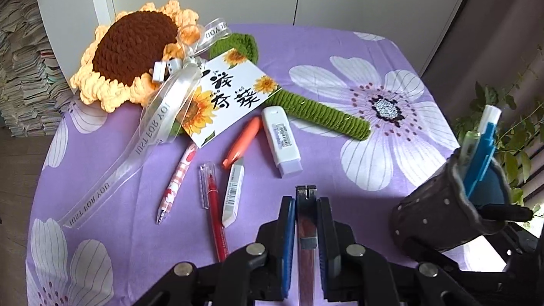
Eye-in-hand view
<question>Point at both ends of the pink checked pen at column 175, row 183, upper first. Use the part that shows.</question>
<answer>column 194, row 143 and column 158, row 224</answer>
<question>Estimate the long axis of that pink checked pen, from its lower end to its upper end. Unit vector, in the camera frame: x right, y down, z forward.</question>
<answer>x=0.27, y=-0.81, z=0.52</answer>
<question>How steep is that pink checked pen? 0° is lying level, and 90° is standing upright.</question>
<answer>1°.</answer>
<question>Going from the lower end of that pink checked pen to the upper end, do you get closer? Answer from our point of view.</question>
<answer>No.</answer>
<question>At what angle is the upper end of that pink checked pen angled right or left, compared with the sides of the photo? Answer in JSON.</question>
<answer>{"direction": "right", "degrees": 24}</answer>
